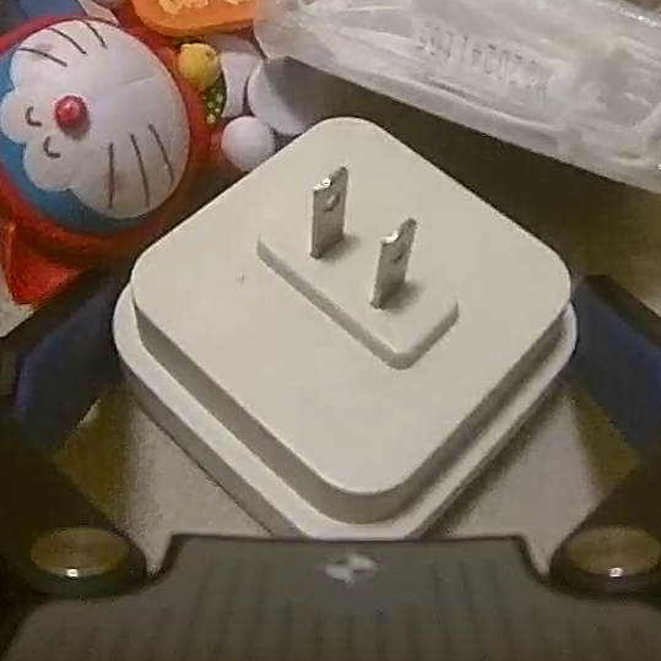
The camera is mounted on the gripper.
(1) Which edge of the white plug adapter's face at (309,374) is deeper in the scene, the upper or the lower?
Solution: Upper
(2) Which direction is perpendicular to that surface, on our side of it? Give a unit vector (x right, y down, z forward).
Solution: [0.06, -0.47, -0.88]
